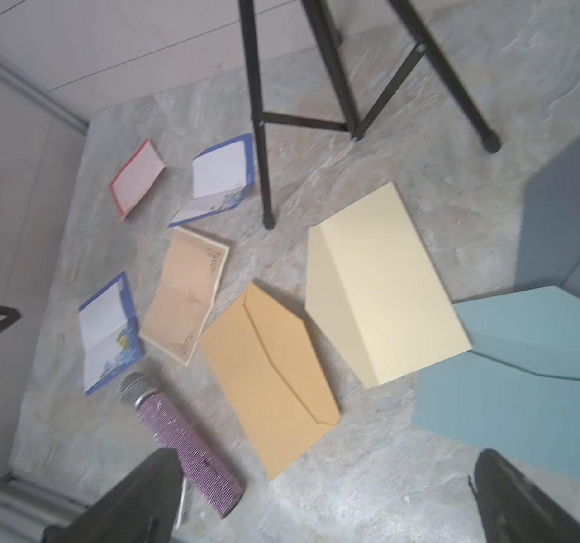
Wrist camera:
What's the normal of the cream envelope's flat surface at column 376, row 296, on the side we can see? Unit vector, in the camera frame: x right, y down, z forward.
[-0.45, -0.26, -0.85]
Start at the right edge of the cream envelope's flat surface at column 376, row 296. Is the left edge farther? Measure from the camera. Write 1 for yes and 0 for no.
1
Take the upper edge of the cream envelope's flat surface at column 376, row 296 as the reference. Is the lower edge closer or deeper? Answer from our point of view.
closer
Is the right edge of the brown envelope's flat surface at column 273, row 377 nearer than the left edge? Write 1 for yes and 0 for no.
1
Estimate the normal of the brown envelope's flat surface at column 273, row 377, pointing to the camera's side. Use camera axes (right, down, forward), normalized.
[-0.45, -0.26, -0.86]
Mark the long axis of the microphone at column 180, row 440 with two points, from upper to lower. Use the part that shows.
column 127, row 375 and column 235, row 506
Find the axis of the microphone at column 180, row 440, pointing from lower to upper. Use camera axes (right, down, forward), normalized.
[-0.73, -0.51, 0.45]
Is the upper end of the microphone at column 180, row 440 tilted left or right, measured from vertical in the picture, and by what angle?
left by 39°
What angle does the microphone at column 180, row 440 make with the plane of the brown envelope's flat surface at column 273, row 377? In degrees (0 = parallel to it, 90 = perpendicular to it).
4°
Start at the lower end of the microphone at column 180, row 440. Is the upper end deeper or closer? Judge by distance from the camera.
deeper
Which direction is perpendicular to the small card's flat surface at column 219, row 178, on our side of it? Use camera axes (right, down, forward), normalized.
[-0.44, -0.25, -0.86]
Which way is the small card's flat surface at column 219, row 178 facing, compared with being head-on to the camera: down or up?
up
